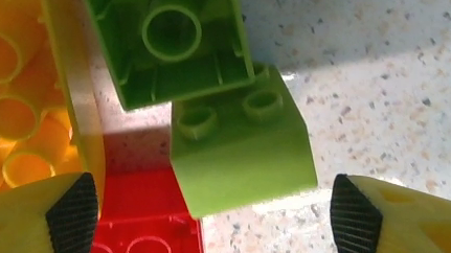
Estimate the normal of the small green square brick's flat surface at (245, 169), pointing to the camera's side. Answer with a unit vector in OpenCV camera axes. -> [0.10, 0.55, -0.83]
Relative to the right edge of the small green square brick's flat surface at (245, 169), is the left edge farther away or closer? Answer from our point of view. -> Closer
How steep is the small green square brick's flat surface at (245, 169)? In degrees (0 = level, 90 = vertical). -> 0°
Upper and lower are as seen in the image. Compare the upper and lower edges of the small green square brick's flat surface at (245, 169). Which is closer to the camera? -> Upper
